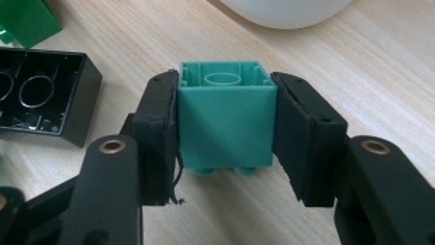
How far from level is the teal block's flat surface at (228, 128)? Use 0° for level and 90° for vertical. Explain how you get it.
Normal (right, down, forward): [0.08, 0.41, -0.91]
Up: [0.02, -0.30, -0.95]
Result: 42°
